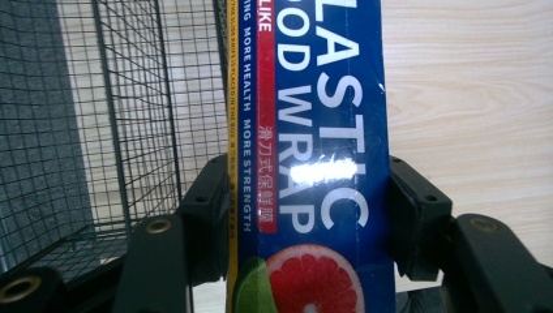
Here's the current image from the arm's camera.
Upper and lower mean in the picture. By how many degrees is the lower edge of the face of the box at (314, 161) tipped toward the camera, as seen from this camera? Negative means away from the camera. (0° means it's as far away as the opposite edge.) 6
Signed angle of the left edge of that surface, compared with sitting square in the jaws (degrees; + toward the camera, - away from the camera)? 10
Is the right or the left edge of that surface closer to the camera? the left edge
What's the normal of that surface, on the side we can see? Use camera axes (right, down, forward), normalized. x=0.17, y=-0.12, z=-0.98
